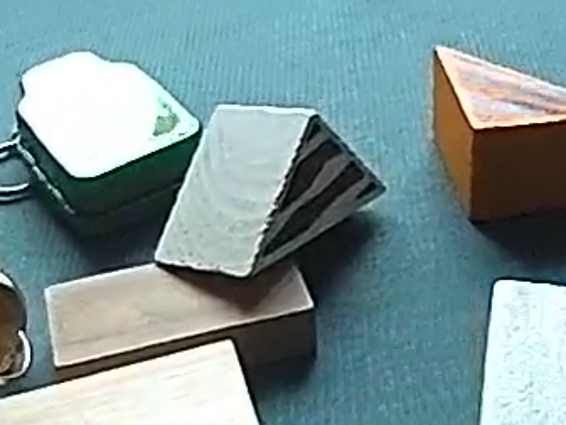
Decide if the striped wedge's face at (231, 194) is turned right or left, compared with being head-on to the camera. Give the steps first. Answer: Normal (right, down, forward): x=-0.50, y=-0.43, z=-0.75
Result: left
